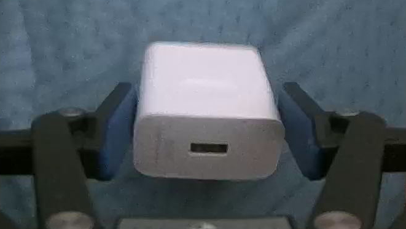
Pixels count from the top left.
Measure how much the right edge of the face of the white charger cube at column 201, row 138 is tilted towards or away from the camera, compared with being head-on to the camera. Away by 1 degree
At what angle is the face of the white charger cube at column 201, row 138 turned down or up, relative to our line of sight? Down by 33 degrees
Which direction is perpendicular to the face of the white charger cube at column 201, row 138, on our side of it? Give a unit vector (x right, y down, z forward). x=0.02, y=0.50, z=-0.86
